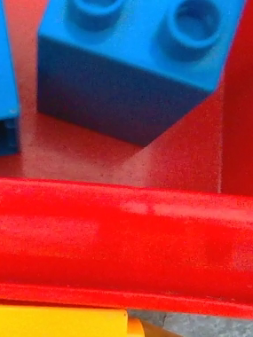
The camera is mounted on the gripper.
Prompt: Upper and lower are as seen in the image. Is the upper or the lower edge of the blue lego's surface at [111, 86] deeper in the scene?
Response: Lower.

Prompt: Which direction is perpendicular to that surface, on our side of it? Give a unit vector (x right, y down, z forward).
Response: x=-0.29, y=0.92, z=-0.25

